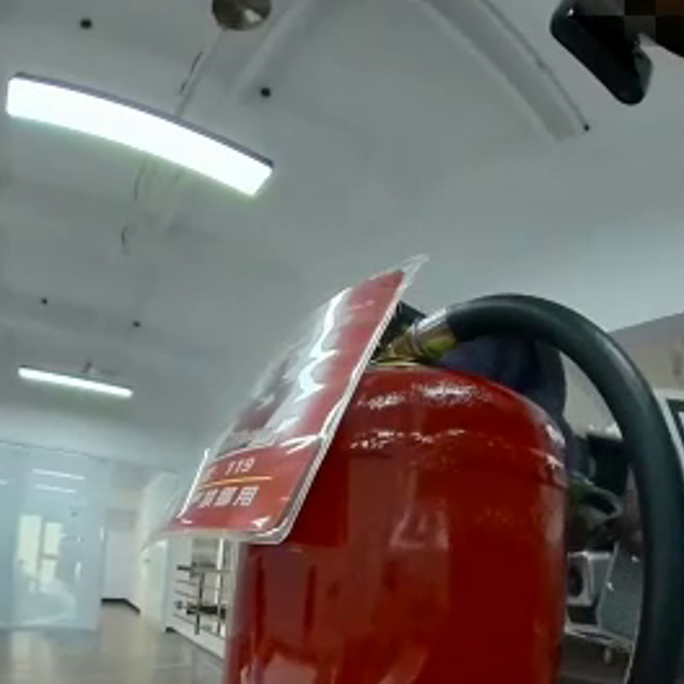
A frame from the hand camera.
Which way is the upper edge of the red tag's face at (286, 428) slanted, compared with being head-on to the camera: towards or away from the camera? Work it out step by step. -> Normal (right, down, forward): x=-0.51, y=-0.77, z=-0.39
Result: Away from the camera.
